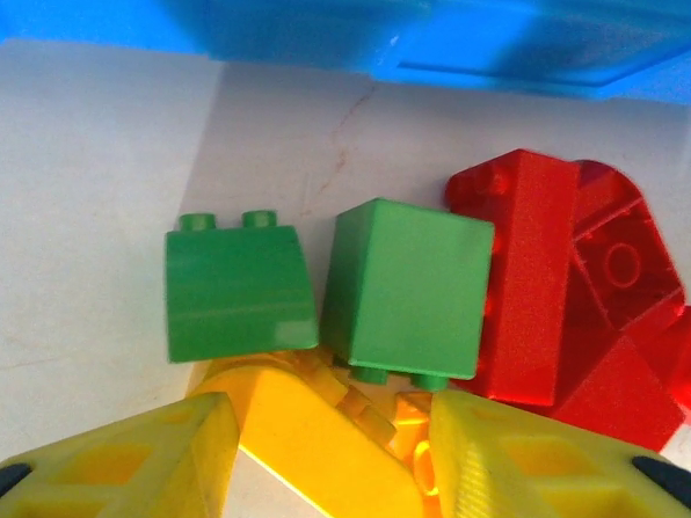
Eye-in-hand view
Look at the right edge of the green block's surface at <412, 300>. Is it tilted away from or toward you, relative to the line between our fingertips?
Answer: Away
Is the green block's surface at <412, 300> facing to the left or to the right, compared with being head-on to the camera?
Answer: Right
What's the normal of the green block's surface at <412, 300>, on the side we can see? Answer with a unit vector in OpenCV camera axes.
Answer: (0.30, -0.06, -0.95)
